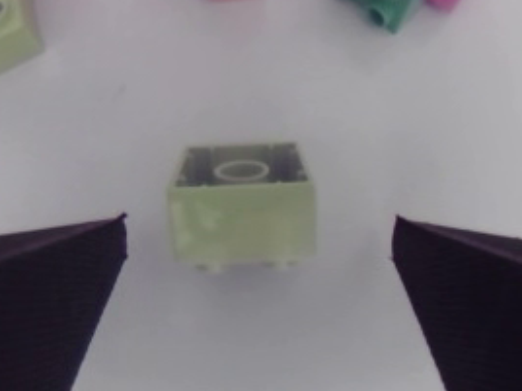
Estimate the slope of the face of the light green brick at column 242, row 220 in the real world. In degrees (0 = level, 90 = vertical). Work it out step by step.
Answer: Normal (right, down, forward): [0.04, 0.31, -0.95]
Up: [0.01, -0.17, -0.99]
Result: 28 deg
